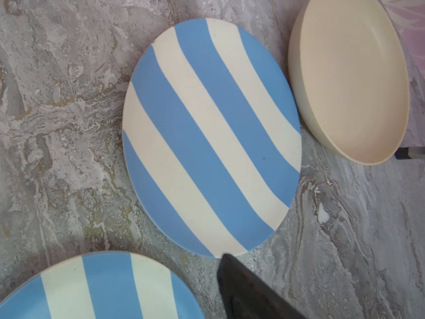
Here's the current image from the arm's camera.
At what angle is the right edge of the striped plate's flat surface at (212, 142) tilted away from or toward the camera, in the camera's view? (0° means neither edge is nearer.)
Away from the camera by 43°
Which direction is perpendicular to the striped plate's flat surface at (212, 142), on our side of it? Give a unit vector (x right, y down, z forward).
[0.68, 0.00, -0.73]
